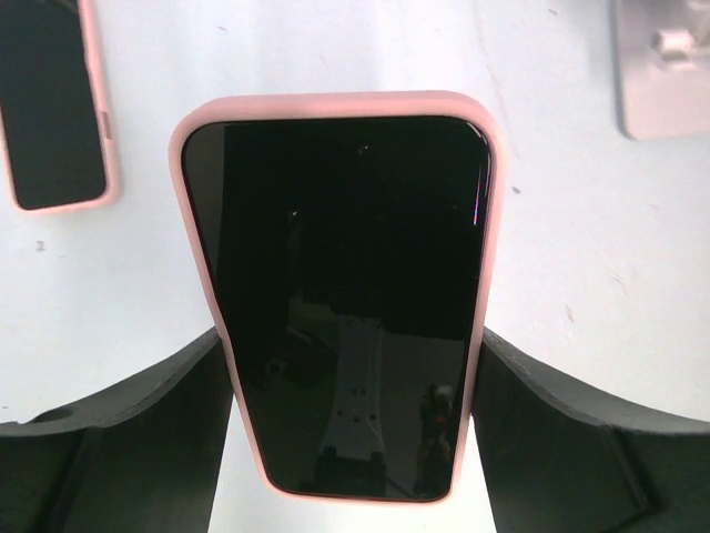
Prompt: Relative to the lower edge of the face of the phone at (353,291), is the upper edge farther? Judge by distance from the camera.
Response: no

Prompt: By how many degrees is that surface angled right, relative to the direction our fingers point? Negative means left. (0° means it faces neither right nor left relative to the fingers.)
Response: -4

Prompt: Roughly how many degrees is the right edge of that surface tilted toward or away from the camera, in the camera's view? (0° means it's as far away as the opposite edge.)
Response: 5° toward

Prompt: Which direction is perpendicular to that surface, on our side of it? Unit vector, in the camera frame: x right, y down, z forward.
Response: (-0.07, 0.49, -0.87)

